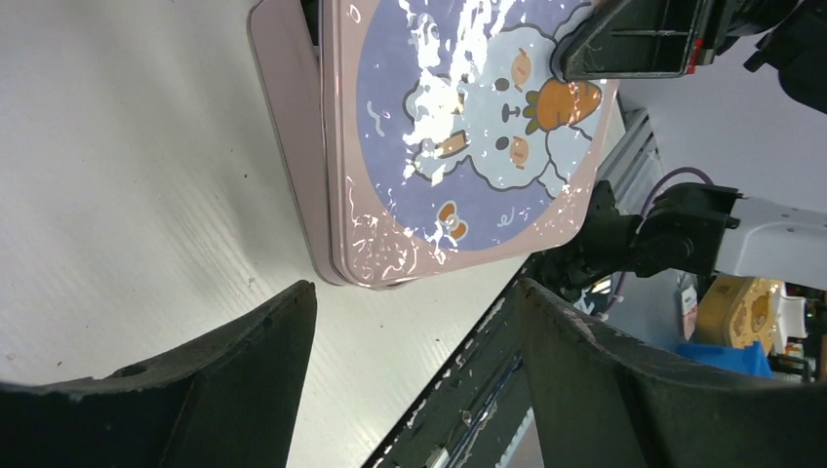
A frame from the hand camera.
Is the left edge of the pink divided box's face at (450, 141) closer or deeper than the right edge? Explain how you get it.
Normal (right, down, forward): x=0.48, y=0.29, z=-0.83
Result: closer
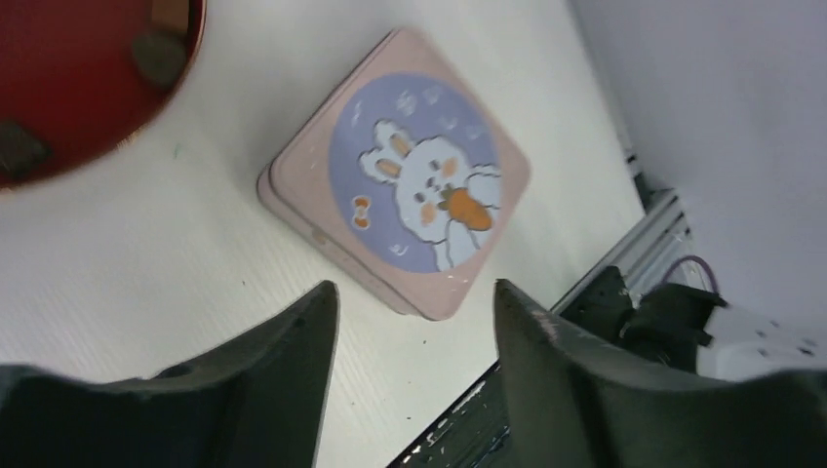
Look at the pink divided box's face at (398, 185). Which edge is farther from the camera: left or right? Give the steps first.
Normal (right, down, forward): x=0.52, y=-0.10, z=-0.85
Result: right
